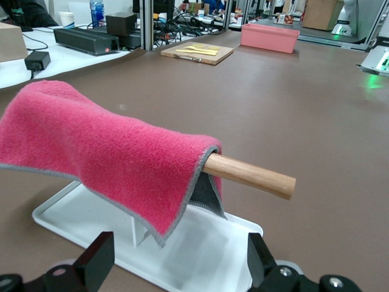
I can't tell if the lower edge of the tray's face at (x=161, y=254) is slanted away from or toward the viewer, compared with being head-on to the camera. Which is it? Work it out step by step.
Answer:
Normal (right, down, forward): (0.08, -0.84, -0.53)
Result: toward
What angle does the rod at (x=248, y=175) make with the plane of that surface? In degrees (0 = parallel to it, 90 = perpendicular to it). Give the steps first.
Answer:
Ends: left (x=205, y=160); right (x=294, y=190)
Axis, right to left (right, down, forward): (-0.92, -0.30, 0.26)
Other normal: (0.08, -0.84, -0.53)
Result: 2 deg
